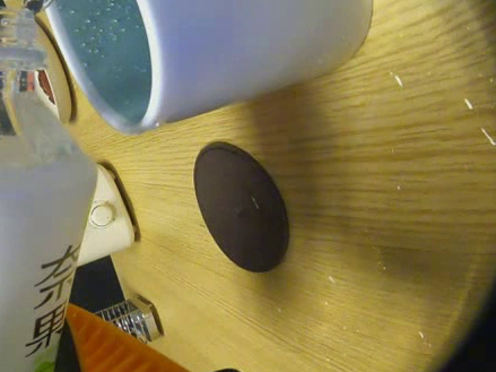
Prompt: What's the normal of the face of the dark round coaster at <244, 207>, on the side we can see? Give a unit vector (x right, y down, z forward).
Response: x=-0.71, y=0.33, z=-0.62

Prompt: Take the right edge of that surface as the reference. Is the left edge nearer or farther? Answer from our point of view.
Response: farther

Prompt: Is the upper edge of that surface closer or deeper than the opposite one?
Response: closer

